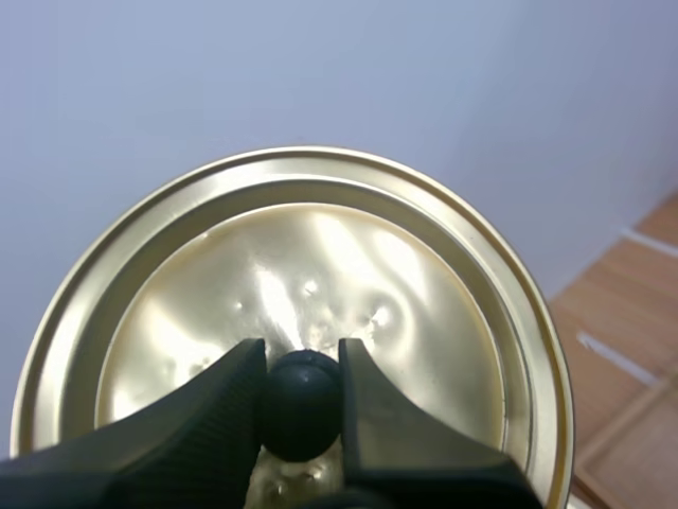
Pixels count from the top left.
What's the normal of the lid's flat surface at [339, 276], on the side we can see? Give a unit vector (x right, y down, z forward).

[0.00, -0.23, -0.97]

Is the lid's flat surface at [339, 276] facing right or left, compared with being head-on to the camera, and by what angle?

0°

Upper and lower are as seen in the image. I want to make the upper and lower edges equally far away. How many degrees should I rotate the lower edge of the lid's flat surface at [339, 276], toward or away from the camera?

Turn it 10° away from the camera

